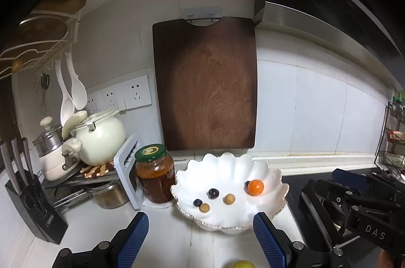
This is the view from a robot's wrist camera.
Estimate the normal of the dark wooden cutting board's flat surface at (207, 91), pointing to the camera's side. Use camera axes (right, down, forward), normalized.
(-0.03, 0.33, -0.94)

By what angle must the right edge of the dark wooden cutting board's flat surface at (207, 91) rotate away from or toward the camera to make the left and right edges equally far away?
0°

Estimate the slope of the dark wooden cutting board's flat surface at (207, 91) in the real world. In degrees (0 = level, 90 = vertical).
88°

